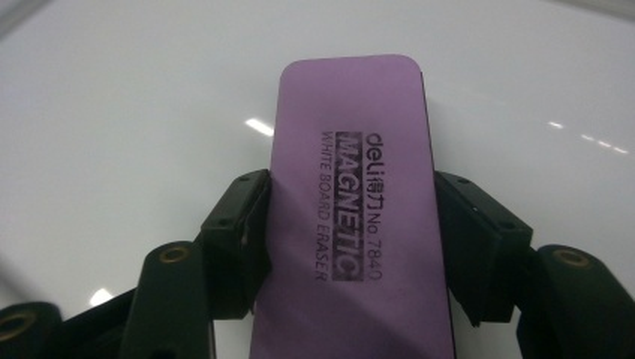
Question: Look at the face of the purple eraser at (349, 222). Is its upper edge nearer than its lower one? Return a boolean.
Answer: false

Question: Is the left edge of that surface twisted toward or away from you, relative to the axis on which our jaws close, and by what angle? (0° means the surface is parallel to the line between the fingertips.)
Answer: away by 7°

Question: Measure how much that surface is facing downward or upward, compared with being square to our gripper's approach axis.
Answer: up by 38°

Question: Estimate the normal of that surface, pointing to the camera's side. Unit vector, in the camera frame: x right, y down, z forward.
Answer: [-0.11, -0.35, -0.93]

